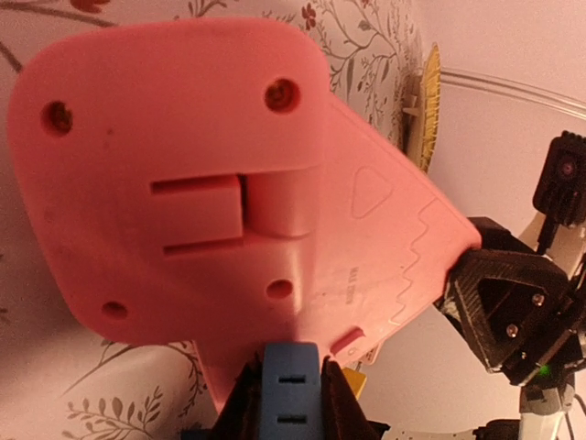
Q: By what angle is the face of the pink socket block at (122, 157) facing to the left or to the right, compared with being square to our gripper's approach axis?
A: Right by 20 degrees
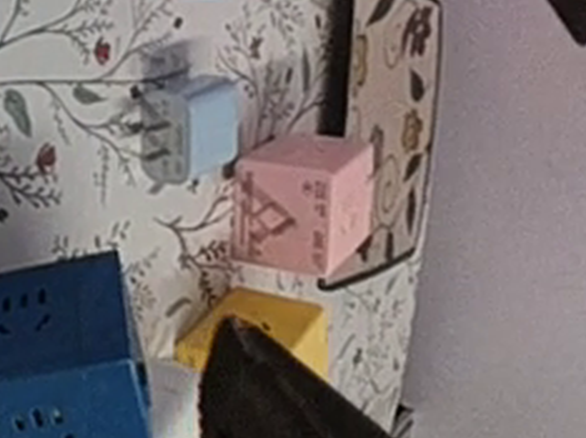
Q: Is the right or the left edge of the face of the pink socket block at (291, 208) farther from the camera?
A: Left
